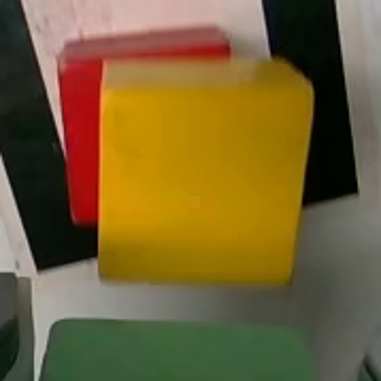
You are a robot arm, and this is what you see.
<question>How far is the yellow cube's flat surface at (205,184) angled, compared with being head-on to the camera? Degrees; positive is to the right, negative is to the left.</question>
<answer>6</answer>
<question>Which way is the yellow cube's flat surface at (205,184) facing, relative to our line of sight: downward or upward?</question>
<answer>downward</answer>
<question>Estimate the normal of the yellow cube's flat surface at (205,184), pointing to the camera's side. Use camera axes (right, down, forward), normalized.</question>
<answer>x=0.09, y=0.23, z=-0.97</answer>
